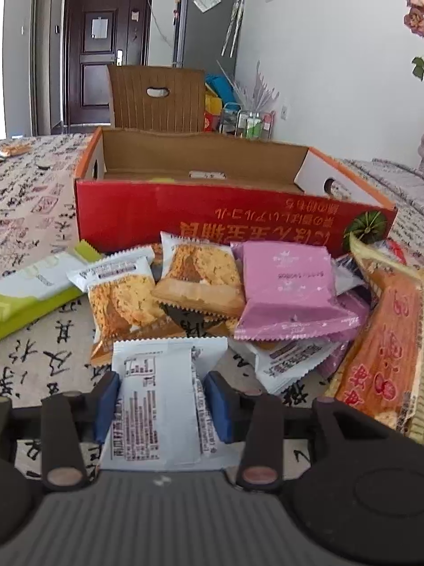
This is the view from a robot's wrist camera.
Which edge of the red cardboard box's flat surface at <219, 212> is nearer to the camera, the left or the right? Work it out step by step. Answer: Normal (right, down, forward): x=0.19, y=0.65, z=-0.73
Result: Left.
